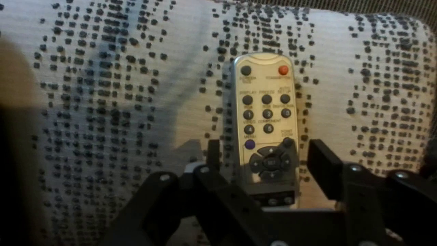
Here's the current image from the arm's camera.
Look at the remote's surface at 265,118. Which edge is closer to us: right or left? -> left
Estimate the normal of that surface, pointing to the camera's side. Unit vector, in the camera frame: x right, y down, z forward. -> (0.08, -0.02, -1.00)
